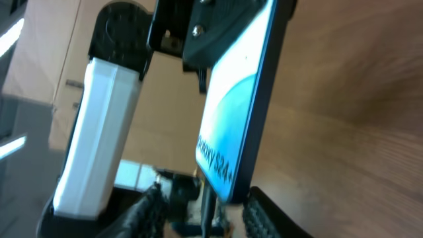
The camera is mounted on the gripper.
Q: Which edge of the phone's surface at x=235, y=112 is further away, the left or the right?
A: Left
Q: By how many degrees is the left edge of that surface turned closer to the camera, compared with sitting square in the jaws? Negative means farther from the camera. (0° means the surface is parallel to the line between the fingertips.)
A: -69
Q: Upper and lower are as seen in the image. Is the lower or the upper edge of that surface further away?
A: Upper
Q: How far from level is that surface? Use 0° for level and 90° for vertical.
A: 2°
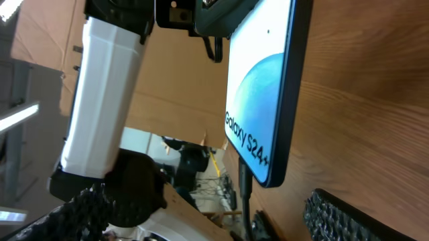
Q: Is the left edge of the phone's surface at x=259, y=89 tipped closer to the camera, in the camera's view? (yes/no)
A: No
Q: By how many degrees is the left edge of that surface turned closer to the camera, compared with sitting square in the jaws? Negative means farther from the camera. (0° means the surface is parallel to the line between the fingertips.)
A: -76
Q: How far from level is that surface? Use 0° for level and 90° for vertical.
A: 13°
